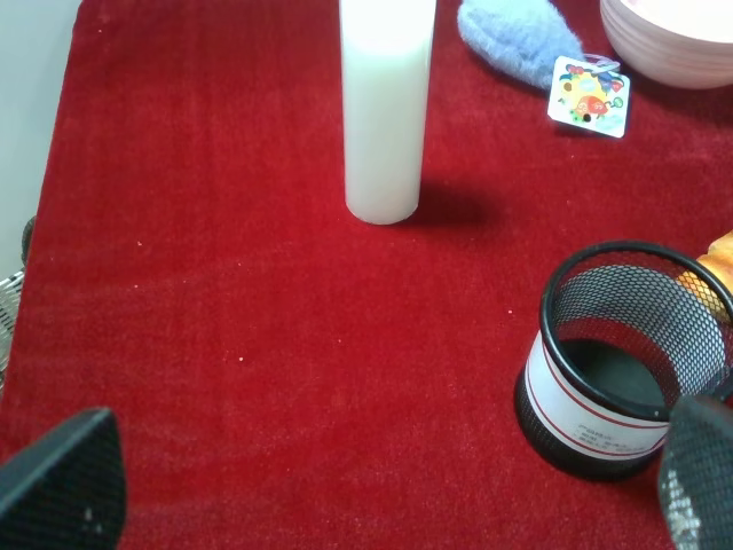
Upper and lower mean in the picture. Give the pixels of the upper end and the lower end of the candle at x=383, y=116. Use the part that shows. x=385, y=0 and x=382, y=224
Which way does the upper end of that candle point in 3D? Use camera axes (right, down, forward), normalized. (-0.01, -0.56, -0.83)
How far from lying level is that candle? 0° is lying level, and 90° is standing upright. 89°
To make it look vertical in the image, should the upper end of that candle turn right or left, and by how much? Turn it 1° left
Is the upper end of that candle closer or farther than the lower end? Closer
